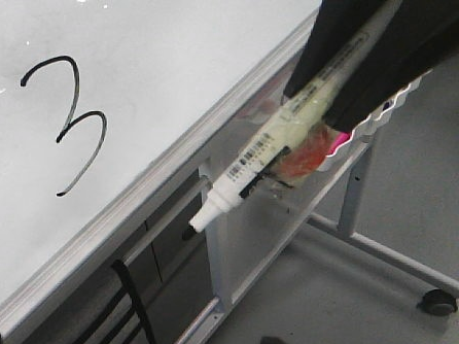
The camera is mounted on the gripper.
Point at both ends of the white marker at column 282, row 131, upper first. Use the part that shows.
column 400, row 0 and column 186, row 239
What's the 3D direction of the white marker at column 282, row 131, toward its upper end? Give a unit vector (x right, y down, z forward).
[0.66, -0.75, -0.02]
